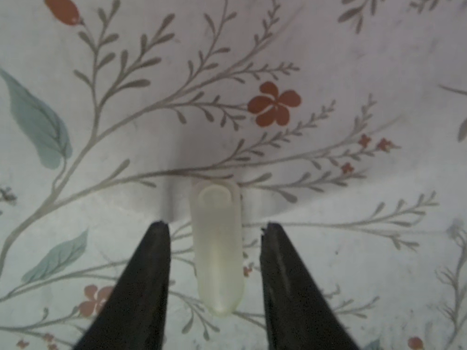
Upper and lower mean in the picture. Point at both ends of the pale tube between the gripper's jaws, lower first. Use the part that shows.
(x=220, y=316) and (x=215, y=179)
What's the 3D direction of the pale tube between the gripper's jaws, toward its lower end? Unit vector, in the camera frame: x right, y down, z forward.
x=0.02, y=0.90, z=0.44
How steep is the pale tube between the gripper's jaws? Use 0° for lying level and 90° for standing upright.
10 deg
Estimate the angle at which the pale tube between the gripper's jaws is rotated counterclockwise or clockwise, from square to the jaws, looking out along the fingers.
2 deg CCW
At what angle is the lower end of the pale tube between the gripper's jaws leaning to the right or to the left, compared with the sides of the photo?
2 deg right
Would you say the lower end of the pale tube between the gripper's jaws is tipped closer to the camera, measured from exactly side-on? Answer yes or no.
no
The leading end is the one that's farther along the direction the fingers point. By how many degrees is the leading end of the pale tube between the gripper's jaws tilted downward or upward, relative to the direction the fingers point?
71 deg up
